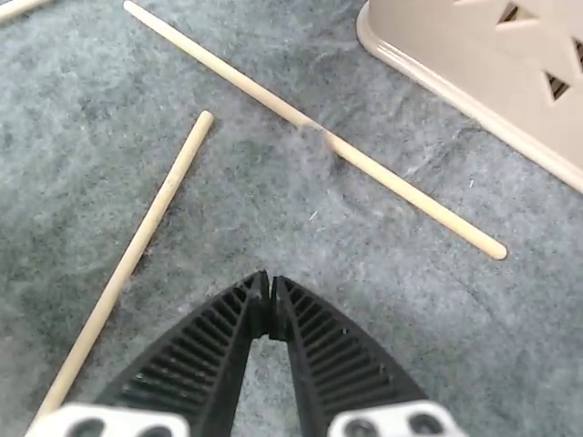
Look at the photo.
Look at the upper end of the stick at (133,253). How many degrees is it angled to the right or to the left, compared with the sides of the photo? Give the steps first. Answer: Ends: upper (209,112); lower (43,422)
Result: To the right by 28°
